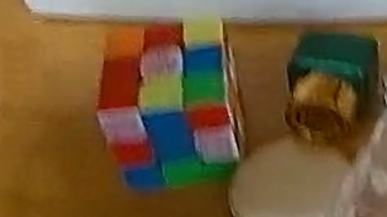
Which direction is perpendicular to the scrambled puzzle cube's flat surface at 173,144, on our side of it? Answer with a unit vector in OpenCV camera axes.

x=-0.01, y=0.72, z=-0.69

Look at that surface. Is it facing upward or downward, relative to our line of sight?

down

